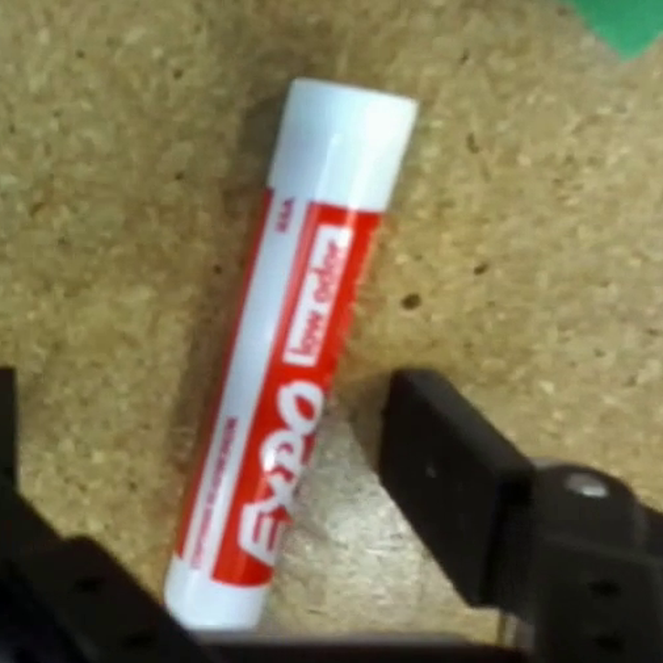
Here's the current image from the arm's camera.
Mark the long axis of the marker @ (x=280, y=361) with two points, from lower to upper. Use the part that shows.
(x=207, y=634) and (x=353, y=87)
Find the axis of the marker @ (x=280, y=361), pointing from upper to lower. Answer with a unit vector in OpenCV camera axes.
x=-0.25, y=0.94, z=0.23
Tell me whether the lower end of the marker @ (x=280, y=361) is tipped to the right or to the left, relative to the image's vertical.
To the left
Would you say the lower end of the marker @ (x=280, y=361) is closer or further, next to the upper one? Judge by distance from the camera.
Further
